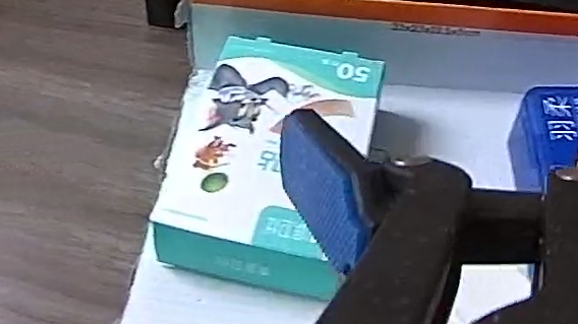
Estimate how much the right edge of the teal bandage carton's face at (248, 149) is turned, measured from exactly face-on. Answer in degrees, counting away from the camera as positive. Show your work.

Normal (right, down, forward): [0.03, -0.59, -0.81]
Result: 0

